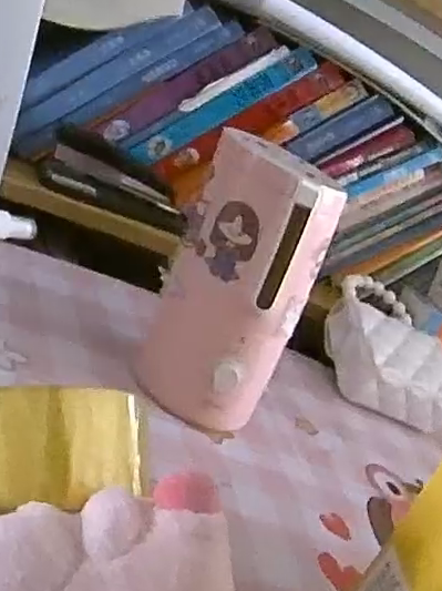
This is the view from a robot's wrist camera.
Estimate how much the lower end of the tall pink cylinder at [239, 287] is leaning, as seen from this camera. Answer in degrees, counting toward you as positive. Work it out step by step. Ends: lower [180, 420]; upper [290, 152]
Axis, upper to lower (right, down, forward): x=-0.41, y=0.87, z=0.29
Result: -16
